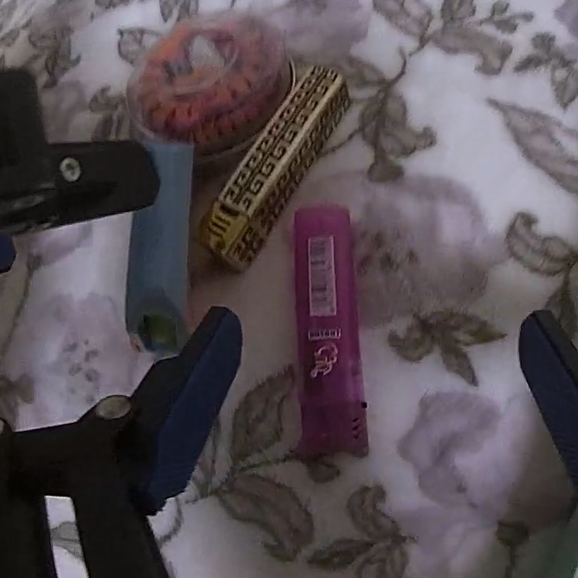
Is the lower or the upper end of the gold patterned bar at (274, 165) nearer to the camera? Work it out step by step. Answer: Ends: lower (216, 260); upper (336, 73)
Axis, upper to lower (right, down, forward): x=-0.49, y=0.87, z=-0.11
Result: lower
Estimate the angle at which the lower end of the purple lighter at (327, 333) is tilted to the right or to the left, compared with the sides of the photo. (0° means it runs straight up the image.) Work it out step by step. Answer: Ends: lower (337, 459); upper (319, 205)
Result: right by 4°
